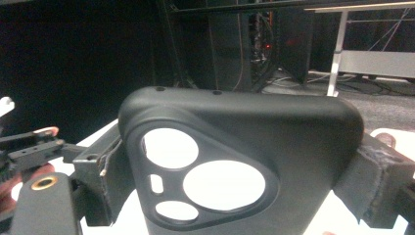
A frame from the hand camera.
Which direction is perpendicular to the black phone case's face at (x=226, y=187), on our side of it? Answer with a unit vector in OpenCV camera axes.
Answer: x=-0.05, y=0.46, z=-0.89
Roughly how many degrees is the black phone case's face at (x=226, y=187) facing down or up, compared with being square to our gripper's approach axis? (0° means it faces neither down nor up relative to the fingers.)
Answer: 10 deg down.
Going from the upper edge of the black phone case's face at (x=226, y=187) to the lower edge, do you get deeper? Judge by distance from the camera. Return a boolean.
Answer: True
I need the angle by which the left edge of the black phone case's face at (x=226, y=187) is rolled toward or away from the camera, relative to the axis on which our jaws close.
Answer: 3 deg away.
